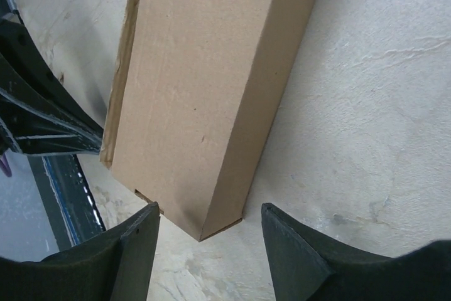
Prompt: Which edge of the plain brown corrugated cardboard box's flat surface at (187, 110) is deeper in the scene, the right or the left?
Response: the left edge

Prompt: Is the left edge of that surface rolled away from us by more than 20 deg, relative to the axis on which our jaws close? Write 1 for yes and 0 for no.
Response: 1

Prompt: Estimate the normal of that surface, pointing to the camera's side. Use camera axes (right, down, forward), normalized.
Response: (-0.55, 0.08, -0.83)

